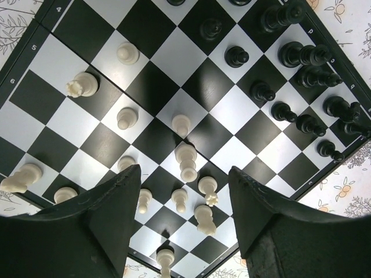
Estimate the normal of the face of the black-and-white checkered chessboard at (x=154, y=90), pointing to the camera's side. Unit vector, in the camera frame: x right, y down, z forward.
(0.08, 0.36, -0.93)
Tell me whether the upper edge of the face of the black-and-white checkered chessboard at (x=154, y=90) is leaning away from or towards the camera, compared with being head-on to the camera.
towards
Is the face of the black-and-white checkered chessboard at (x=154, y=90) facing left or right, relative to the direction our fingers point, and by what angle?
right by 5 degrees
